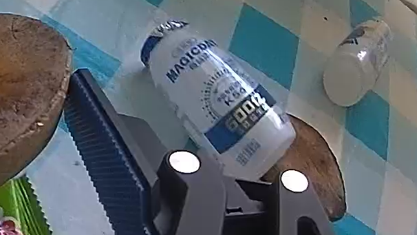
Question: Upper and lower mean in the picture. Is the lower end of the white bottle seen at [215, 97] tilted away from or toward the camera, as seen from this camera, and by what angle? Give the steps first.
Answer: Ends: lower [270, 167]; upper [155, 28]
Axis, upper to lower (right, down, forward): (0.62, 0.72, -0.31)
Result: Toward by 20 degrees.

